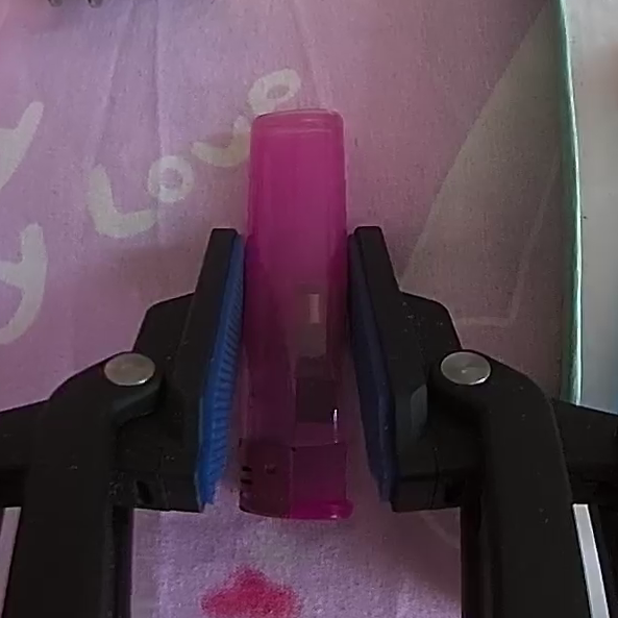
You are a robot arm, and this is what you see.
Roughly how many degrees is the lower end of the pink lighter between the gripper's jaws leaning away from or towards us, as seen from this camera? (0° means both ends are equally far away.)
3° towards

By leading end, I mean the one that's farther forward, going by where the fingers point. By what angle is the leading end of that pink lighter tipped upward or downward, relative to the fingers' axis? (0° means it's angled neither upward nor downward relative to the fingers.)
51° up

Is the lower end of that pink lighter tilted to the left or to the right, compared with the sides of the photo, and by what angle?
2° left

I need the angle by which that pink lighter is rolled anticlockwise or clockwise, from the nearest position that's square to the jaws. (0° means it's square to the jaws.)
3° clockwise

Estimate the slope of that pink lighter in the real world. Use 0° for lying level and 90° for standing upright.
5°

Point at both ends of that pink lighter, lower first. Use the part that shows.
(286, 518) and (302, 111)

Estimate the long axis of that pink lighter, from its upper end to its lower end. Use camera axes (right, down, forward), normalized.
(-0.03, 1.00, -0.06)

